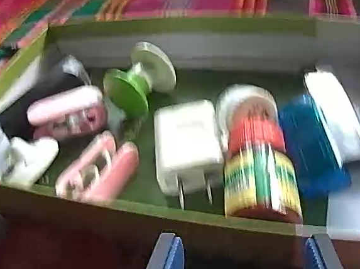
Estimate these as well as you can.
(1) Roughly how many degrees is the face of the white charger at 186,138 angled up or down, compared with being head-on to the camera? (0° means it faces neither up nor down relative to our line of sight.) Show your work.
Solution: Normal (right, down, forward): x=-0.17, y=-0.68, z=-0.72
Result: up by 43 degrees
